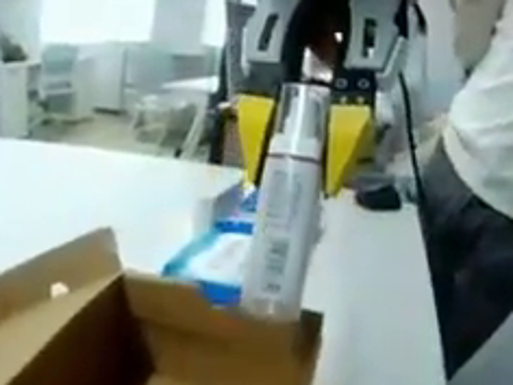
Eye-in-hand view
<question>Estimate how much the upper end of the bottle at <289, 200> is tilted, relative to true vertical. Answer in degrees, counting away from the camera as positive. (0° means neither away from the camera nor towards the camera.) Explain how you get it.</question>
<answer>Ends: upper <310, 83>; lower <267, 317>
Axis, lower to upper (right, down, forward): (0.19, -0.97, 0.16)
Up: (0.12, -0.94, -0.31)
Result: 27</answer>
